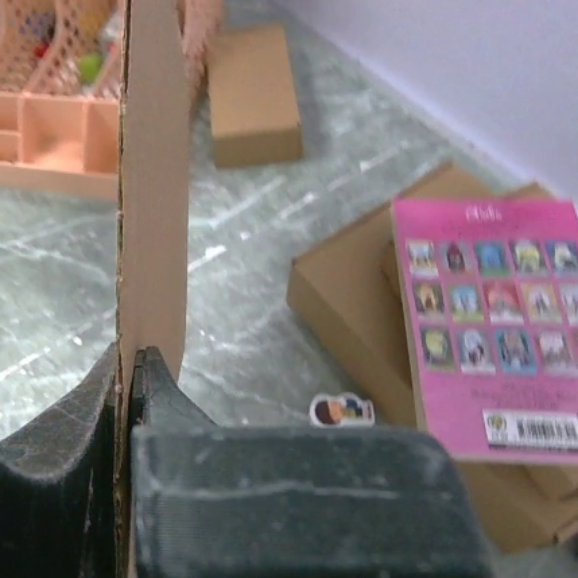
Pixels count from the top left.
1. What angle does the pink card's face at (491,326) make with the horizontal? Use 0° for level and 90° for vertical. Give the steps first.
Normal (right, down, forward): [0.05, -0.51, -0.86]
Up: [0.04, -0.51, -0.86]
Result: 0°.
